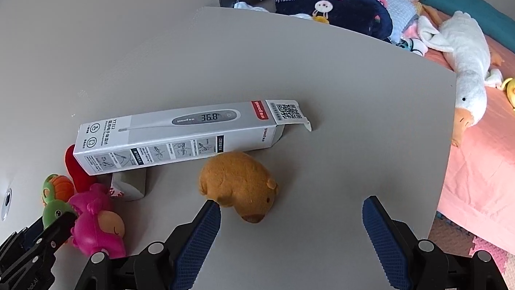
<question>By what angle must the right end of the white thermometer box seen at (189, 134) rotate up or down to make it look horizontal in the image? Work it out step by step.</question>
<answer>Ends: right (310, 117); left (73, 156)
Result: Turn it 9° down.</answer>
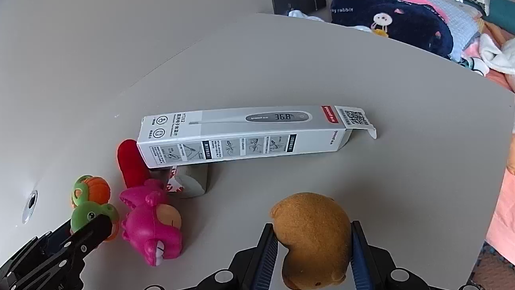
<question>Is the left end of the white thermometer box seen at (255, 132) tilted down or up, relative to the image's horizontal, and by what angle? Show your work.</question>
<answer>Ends: left (137, 147); right (375, 125)
Result: 5° down.</answer>
